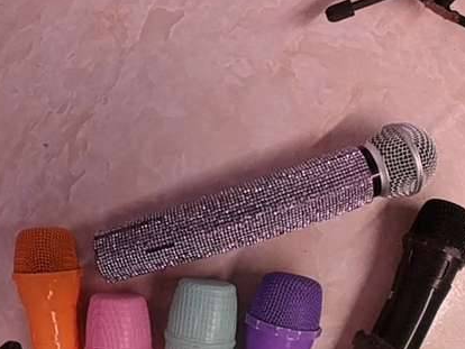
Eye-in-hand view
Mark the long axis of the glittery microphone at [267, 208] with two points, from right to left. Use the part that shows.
[435, 147] and [96, 261]
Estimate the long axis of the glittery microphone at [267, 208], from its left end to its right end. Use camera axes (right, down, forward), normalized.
(0.95, -0.31, 0.02)
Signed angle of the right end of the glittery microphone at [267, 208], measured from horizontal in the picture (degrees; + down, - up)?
-19
